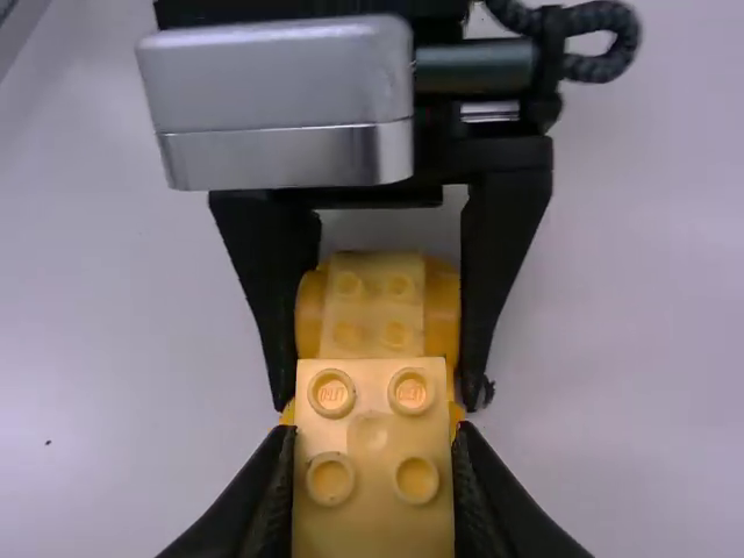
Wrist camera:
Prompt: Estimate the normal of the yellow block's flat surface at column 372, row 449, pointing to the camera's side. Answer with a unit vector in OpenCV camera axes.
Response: x=-0.01, y=-0.42, z=-0.91

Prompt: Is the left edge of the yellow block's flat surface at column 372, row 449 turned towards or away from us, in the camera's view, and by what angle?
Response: 1 degree away.

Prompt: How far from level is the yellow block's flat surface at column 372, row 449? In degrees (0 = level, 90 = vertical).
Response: 7 degrees.

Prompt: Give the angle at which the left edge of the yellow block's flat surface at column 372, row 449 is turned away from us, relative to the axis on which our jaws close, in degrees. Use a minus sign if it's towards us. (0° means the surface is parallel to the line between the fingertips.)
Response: 0

